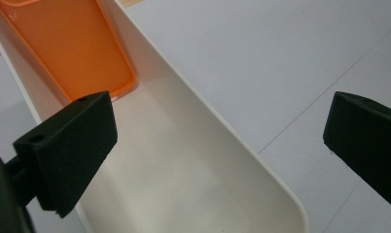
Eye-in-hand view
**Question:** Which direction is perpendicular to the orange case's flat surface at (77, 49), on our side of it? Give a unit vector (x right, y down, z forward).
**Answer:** x=0.50, y=0.40, z=-0.77

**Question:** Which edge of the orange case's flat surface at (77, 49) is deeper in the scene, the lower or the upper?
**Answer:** Lower

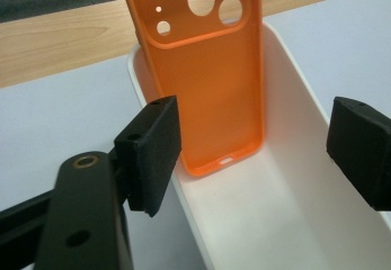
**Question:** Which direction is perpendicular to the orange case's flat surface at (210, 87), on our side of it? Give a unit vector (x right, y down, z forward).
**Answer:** x=0.28, y=0.58, z=-0.77

